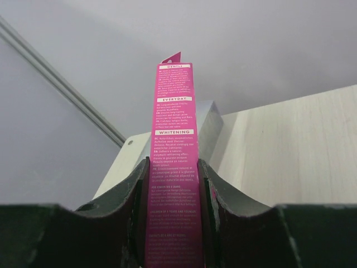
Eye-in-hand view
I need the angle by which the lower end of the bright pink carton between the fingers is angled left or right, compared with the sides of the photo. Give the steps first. Ends: lower <171, 267>; upper <175, 53>
Result: 1 degree left
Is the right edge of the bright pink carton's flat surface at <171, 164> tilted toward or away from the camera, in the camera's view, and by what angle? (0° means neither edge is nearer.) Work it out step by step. Normal (right, down, forward): (-0.08, -0.52, -0.85)
Result: 6 degrees toward
